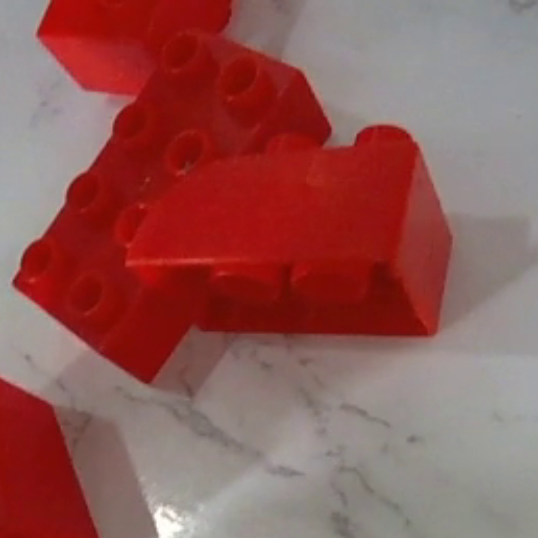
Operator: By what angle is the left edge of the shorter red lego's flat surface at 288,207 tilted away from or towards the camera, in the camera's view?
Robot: 22° away
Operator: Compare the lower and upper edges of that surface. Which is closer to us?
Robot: Lower
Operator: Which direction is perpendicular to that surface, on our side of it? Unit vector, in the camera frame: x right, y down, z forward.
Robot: x=-0.35, y=-0.43, z=-0.83
